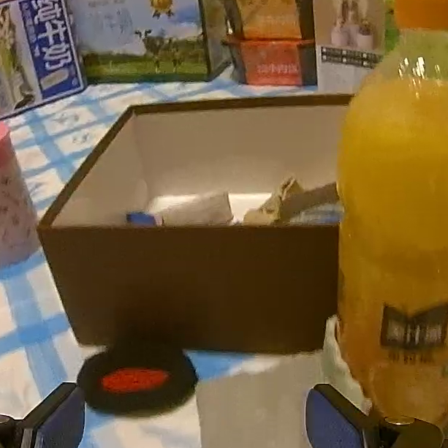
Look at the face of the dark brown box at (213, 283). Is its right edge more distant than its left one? no
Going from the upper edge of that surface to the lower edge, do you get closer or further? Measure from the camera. further
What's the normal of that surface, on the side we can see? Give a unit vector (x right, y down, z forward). (-0.17, 0.55, -0.82)
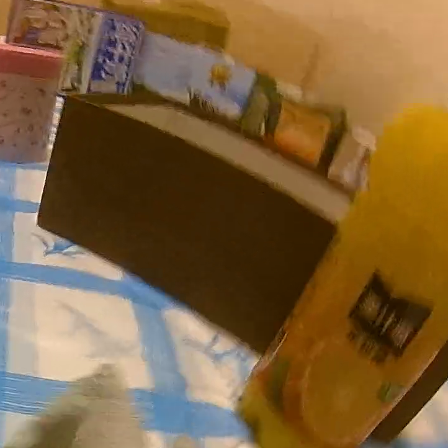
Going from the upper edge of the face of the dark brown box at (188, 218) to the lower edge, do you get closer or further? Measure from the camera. further
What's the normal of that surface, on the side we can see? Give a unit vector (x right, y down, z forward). (-0.27, 0.20, -0.94)
